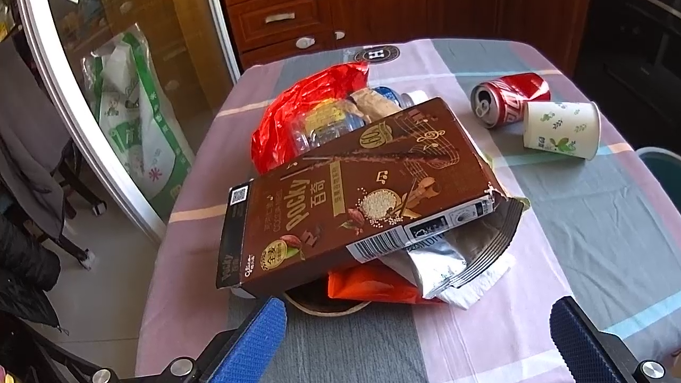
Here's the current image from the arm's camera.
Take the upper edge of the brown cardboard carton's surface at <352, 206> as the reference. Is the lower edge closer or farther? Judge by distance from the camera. closer
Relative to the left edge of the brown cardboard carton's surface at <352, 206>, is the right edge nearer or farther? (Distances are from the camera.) nearer
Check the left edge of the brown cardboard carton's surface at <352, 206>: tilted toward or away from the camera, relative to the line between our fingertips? away
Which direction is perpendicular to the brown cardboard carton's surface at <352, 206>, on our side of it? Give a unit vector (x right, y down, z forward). x=-0.45, y=-0.60, z=-0.66
